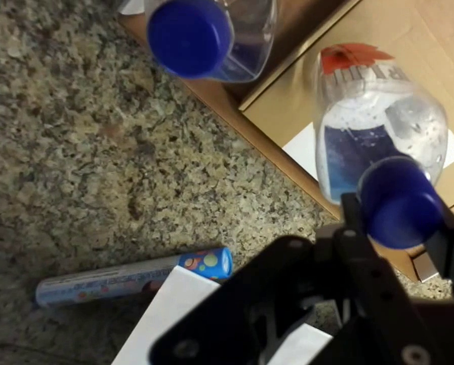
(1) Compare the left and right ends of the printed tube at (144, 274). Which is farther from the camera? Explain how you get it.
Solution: Ends: right (231, 254); left (35, 298)
Axis, left to right (right, down, forward): (0.94, -0.22, -0.27)
Result: left
